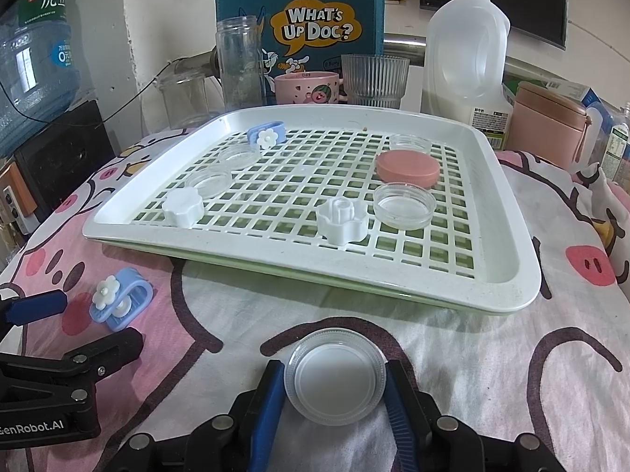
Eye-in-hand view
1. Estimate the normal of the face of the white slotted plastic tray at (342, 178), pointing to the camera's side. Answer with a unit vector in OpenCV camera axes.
(-0.08, -0.76, -0.65)
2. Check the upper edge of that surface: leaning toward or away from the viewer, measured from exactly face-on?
away
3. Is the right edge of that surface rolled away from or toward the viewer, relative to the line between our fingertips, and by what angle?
2 degrees toward
